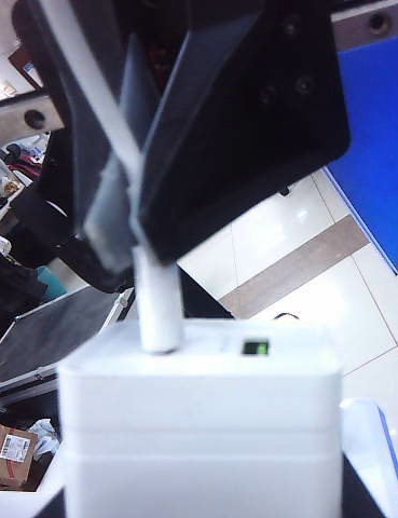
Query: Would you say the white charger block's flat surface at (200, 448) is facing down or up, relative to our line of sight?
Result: down
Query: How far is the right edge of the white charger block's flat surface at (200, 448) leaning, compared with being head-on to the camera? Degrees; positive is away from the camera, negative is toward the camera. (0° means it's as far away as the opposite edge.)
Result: -5
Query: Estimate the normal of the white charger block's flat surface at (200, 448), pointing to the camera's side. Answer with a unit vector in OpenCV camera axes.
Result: x=-0.09, y=0.08, z=-0.99
